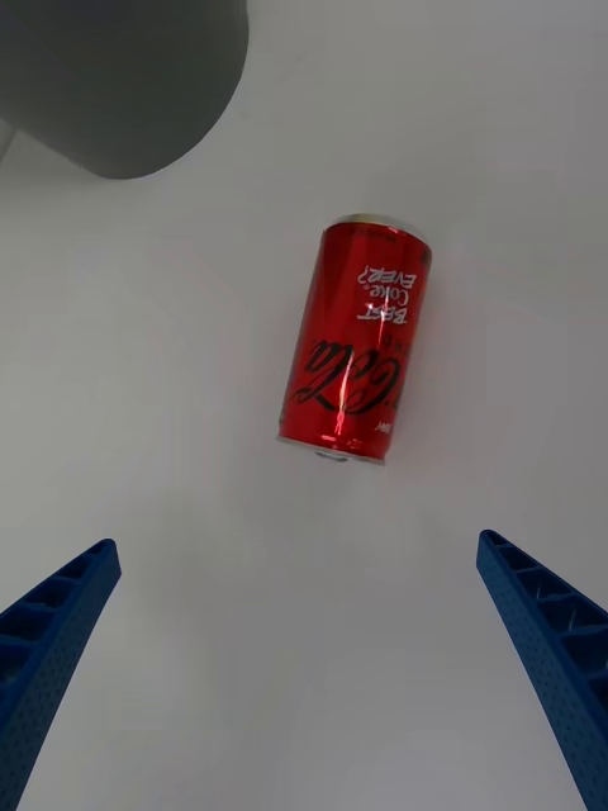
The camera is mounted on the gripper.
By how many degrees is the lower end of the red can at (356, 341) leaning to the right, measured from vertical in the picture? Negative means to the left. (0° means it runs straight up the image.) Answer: -12
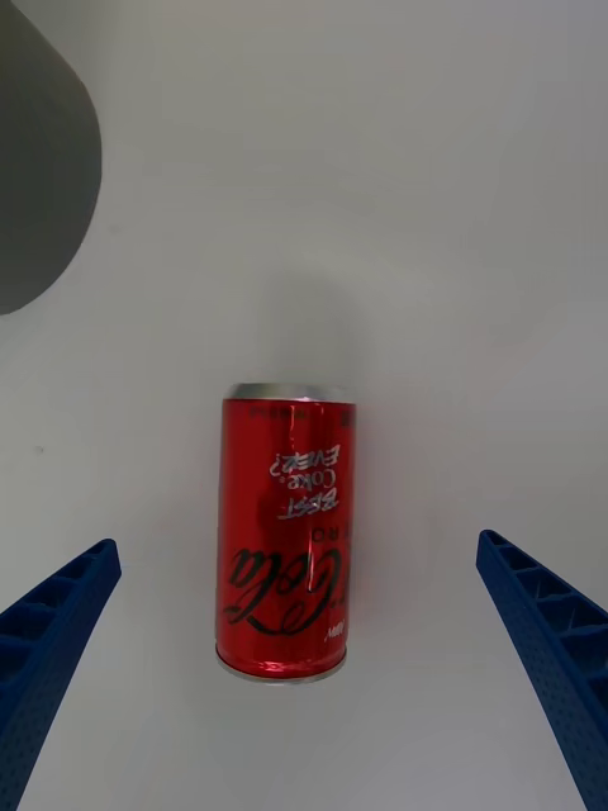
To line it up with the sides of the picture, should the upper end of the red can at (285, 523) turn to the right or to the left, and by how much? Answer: Turn it left by 2°
